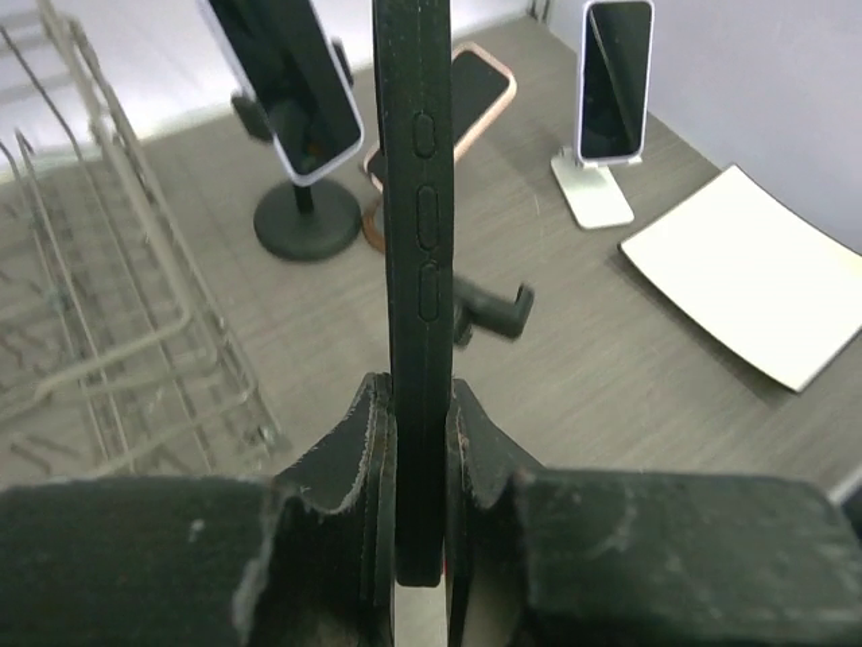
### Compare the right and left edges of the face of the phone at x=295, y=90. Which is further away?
right

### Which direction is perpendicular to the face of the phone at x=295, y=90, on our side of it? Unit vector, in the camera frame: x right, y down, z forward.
[0.66, 0.40, -0.63]

